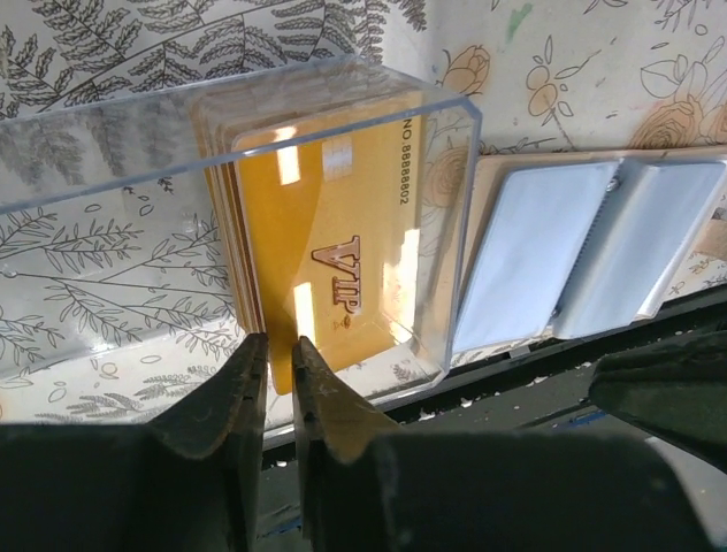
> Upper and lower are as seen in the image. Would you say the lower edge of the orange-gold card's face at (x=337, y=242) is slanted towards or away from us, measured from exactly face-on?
away
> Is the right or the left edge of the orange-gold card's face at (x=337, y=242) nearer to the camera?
the left edge
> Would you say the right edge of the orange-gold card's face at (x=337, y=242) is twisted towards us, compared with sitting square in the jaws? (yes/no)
no
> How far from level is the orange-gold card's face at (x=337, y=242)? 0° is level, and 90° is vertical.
6°
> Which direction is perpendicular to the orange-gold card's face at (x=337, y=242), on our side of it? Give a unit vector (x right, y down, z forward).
(0.50, 0.49, -0.71)
